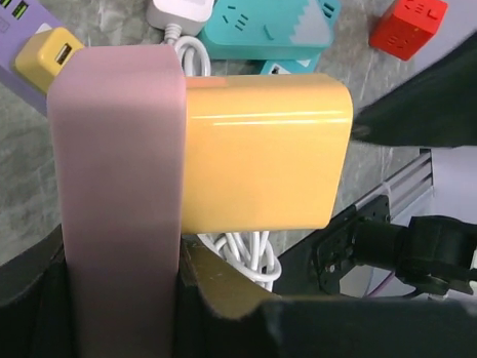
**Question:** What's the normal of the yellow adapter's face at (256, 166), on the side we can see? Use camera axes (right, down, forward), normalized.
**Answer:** [0.26, 0.47, -0.84]

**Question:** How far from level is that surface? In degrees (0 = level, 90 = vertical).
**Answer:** 38 degrees.

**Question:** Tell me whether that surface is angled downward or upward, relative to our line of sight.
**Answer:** Downward.

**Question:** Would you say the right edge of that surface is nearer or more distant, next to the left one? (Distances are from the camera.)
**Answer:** More distant.

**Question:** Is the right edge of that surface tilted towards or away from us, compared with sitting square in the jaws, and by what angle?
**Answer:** 5 degrees away from us.

